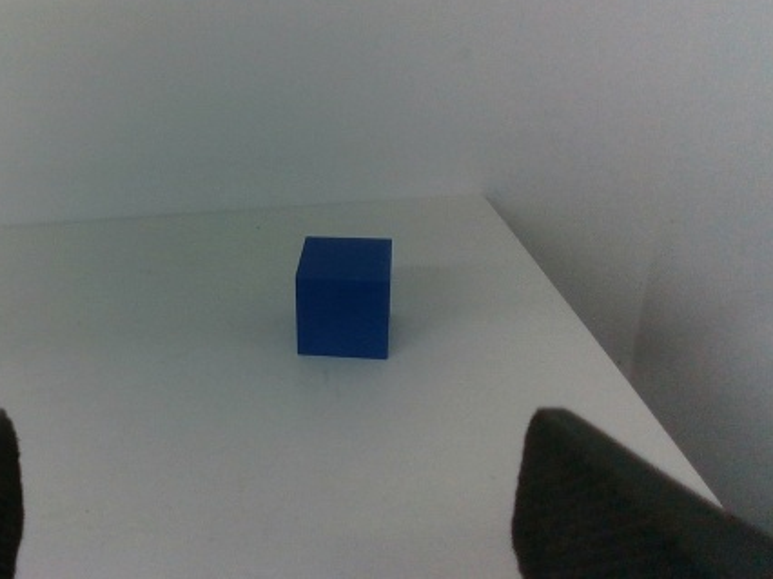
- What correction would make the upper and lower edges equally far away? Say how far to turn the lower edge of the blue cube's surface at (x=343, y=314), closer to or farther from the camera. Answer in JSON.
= {"turn": "closer", "degrees": 35}
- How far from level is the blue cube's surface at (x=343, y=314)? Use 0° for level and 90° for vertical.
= 85 deg
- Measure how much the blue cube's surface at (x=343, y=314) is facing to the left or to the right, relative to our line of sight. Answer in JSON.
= {"direction": "left", "degrees": 4}
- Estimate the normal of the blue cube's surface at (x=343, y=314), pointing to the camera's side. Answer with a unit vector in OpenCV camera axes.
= x=-0.01, y=0.55, z=-0.83
